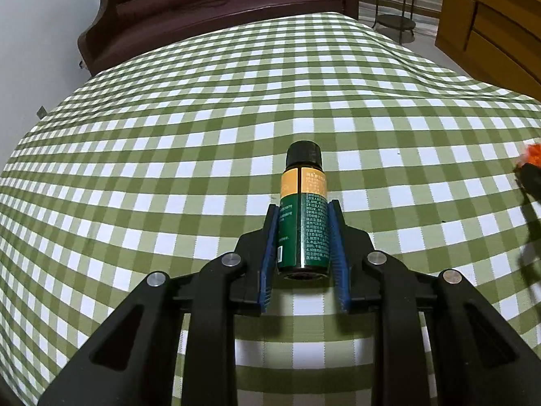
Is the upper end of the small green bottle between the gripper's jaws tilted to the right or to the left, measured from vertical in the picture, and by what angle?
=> 1° right
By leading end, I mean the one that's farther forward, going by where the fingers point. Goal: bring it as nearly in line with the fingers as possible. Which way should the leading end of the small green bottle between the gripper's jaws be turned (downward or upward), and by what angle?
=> turn it 28° down
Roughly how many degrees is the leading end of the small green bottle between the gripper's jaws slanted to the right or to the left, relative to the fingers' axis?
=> 1° right
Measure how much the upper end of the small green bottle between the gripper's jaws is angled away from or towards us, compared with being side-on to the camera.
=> 36° away
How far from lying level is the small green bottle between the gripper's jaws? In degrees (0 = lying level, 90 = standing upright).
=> 7°
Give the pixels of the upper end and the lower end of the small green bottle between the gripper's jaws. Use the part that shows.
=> 304,140 and 302,278
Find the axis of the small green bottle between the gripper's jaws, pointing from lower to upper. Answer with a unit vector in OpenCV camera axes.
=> (0.10, -0.82, 0.56)
